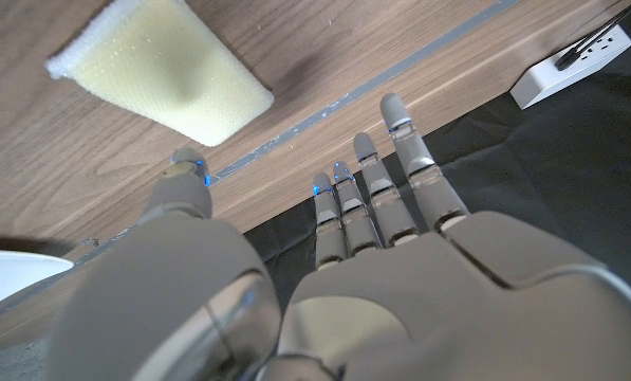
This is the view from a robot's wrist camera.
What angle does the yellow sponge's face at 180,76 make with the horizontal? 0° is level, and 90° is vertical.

6°

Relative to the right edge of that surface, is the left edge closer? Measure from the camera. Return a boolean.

True

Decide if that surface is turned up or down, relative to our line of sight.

Down

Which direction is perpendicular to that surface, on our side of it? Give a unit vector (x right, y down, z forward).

(0.43, 0.83, -0.35)

